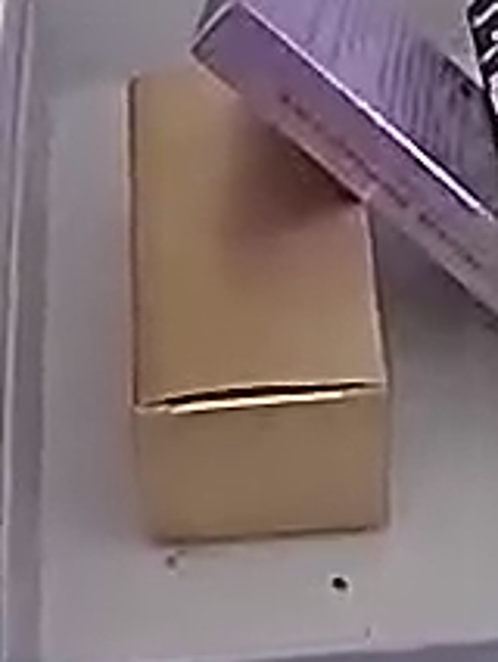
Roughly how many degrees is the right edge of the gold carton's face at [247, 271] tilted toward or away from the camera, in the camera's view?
3 degrees toward the camera

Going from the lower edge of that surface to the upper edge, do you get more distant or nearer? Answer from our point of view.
more distant

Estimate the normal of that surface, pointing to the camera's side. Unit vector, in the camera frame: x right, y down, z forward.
(-0.04, -0.73, -0.69)

